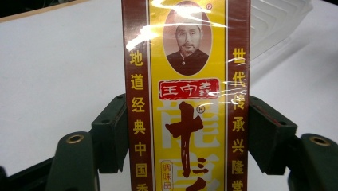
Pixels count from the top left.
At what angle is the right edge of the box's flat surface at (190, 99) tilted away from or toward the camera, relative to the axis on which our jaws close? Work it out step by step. Normal (right, down, forward): x=0.01, y=0.08, z=-1.00
Line between the fingertips: x=1.00, y=0.00, z=0.00
Result: away by 1°
